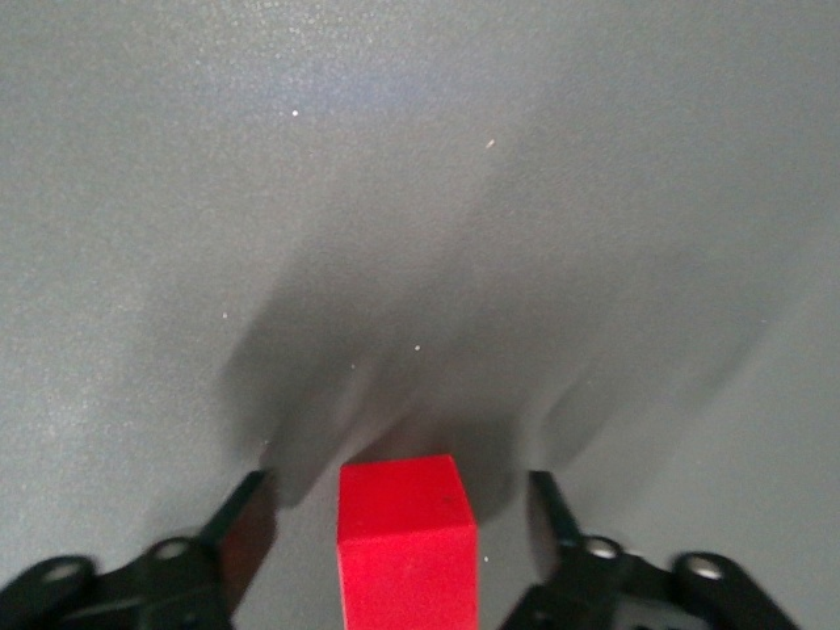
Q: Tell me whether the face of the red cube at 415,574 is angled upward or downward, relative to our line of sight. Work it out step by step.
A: Normal (right, down, forward): [0.14, 0.18, -0.97]
Result: downward
